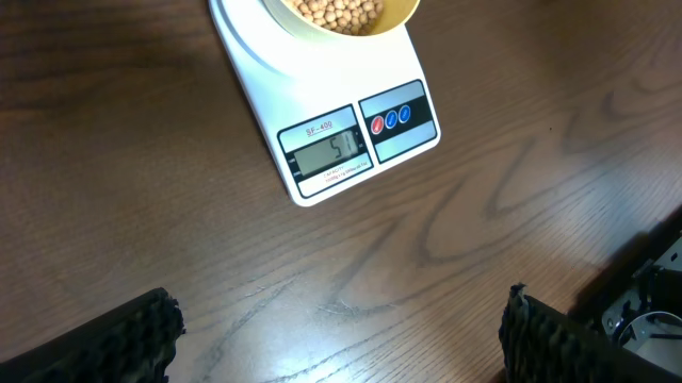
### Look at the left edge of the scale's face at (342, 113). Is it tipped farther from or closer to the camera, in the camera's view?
closer

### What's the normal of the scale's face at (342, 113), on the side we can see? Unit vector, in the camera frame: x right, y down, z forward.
(0.40, 0.04, -0.91)

